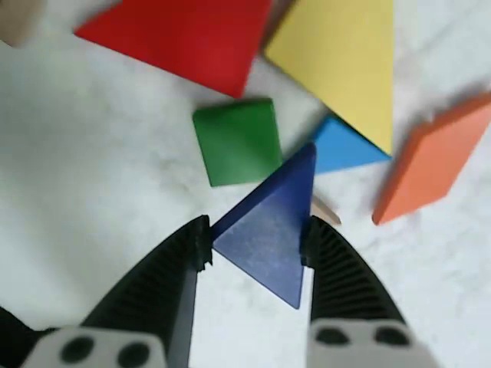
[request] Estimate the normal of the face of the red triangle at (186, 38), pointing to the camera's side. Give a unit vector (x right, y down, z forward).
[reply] [-0.07, 0.48, -0.87]
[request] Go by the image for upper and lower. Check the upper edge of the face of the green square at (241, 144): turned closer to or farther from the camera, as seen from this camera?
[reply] Closer.
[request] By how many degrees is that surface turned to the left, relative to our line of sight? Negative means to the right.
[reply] 5
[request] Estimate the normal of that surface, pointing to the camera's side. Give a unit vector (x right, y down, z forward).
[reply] [-0.07, 0.47, -0.88]
